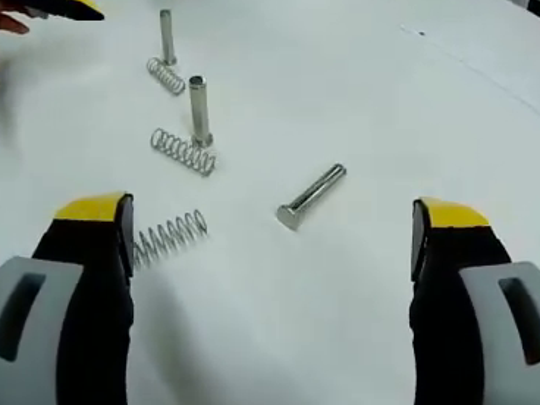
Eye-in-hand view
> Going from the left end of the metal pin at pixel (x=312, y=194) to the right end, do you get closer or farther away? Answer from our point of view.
farther away
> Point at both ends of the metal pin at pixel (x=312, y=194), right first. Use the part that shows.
(x=342, y=166) and (x=281, y=222)
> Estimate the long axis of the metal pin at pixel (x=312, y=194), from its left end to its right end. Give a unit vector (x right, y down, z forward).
x=0.69, y=-0.57, z=0.44
